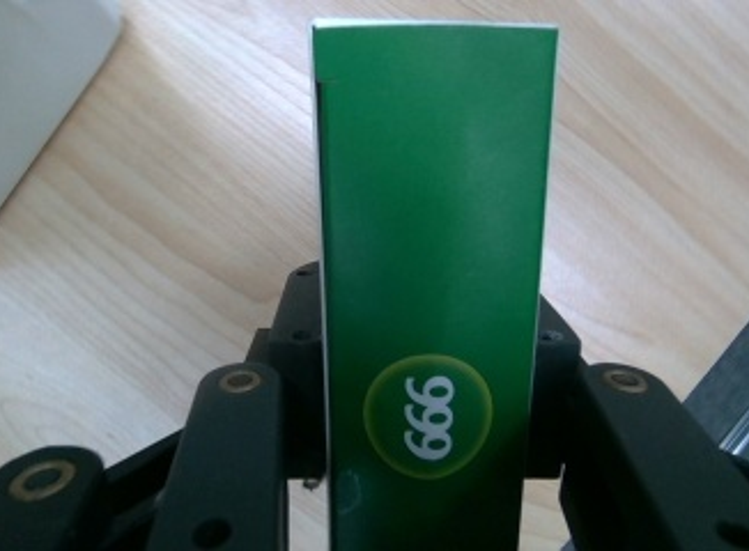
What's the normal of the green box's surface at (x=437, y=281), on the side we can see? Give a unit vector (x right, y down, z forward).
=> x=0.03, y=0.25, z=-0.97
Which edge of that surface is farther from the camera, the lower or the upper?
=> Lower
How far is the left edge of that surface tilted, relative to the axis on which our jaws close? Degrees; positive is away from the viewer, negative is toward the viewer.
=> 0
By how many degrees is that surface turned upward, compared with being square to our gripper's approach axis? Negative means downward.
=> 4
